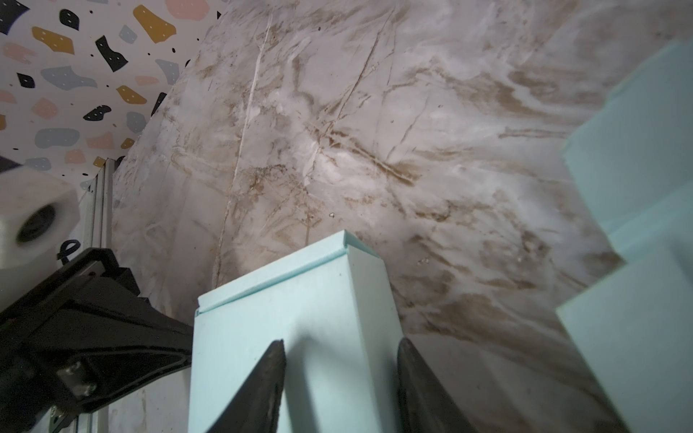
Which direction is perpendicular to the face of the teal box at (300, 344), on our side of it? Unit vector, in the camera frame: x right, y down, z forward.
[-0.50, -0.31, -0.81]
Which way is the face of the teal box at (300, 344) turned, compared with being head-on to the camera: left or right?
left
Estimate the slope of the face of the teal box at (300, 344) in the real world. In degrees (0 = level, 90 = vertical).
2°
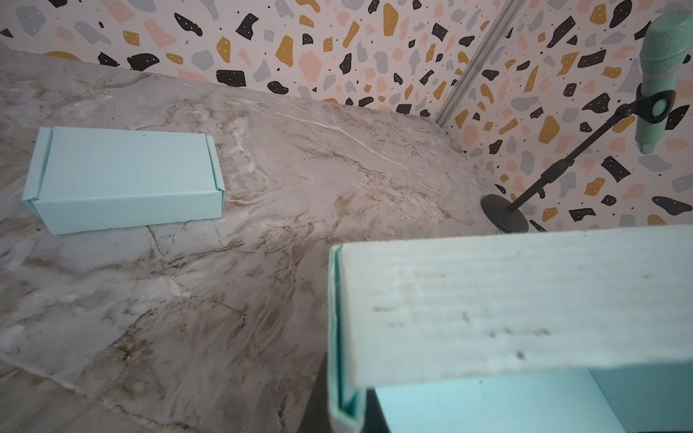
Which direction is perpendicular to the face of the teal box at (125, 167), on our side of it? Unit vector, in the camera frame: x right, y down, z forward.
[0.37, -0.63, -0.68]
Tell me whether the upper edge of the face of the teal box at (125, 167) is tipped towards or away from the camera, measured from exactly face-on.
away from the camera
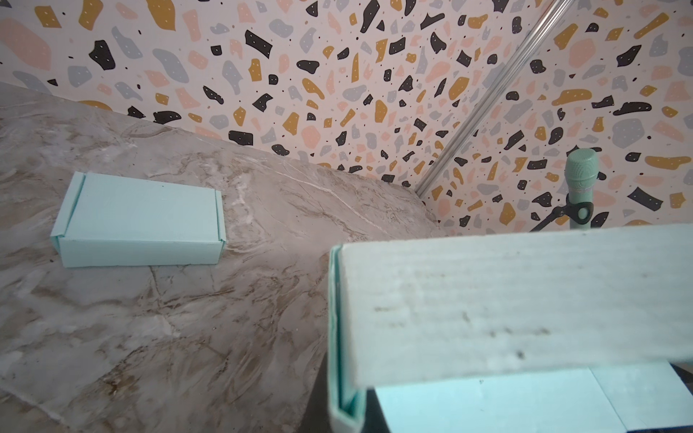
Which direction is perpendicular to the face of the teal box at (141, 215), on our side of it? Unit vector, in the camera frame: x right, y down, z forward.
[0.48, -0.69, -0.54]
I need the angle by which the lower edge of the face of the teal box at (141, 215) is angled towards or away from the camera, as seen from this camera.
towards the camera by 44°
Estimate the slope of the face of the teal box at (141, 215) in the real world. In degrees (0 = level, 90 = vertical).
2°
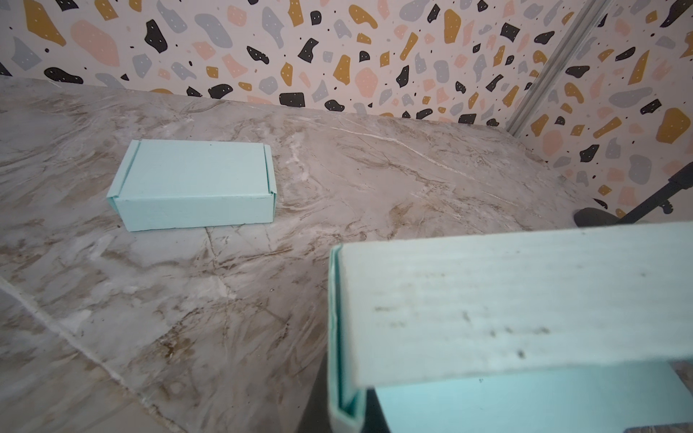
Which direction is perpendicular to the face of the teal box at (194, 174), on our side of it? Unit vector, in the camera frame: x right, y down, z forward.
[0.22, -0.69, -0.69]
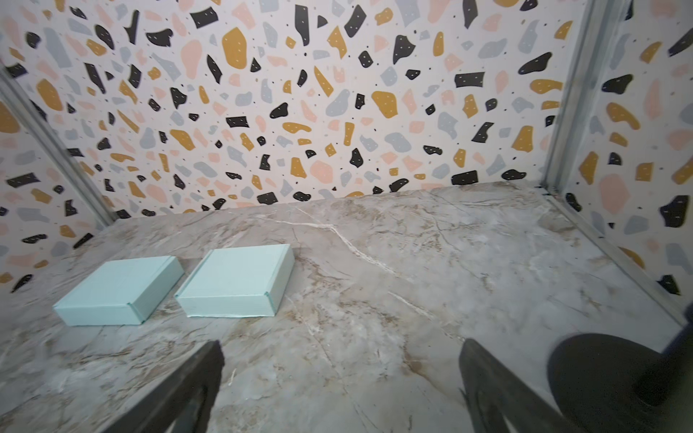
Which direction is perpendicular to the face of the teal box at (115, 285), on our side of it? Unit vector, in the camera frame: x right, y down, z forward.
[-0.14, -0.82, -0.55]
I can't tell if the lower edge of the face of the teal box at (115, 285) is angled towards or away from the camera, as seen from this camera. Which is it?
towards the camera
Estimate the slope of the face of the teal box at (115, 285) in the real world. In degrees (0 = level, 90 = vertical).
2°
